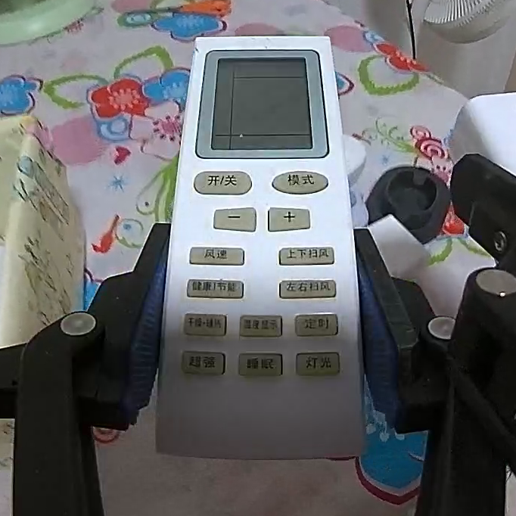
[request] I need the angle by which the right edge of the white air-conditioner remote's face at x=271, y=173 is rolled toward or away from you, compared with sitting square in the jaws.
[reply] 2° toward
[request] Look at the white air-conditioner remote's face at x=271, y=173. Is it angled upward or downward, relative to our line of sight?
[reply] up
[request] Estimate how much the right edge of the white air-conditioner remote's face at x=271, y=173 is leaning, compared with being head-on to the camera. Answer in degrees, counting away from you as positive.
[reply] 0
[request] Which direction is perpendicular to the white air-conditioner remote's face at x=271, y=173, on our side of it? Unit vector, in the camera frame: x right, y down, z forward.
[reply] (-0.02, -0.38, -0.93)
